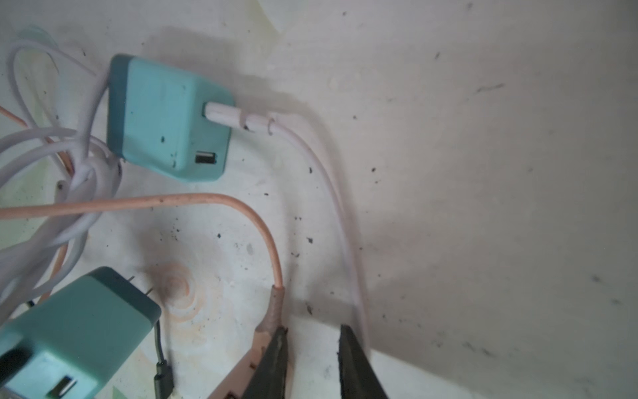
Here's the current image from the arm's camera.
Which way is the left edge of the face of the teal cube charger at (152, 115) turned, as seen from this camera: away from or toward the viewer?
away
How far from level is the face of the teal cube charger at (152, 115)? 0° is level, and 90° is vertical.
4°
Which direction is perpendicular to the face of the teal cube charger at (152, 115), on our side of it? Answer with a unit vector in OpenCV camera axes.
[-0.24, 0.10, -0.97]
